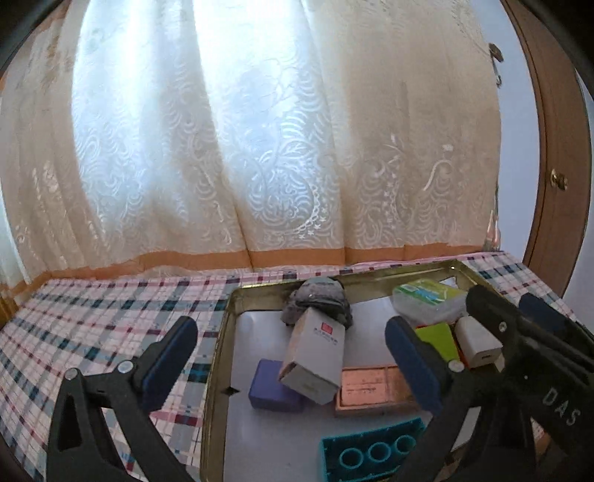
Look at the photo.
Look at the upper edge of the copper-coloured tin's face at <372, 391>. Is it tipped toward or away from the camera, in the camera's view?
Away
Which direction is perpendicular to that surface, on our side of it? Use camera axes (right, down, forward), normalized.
(-0.03, -0.92, -0.39)
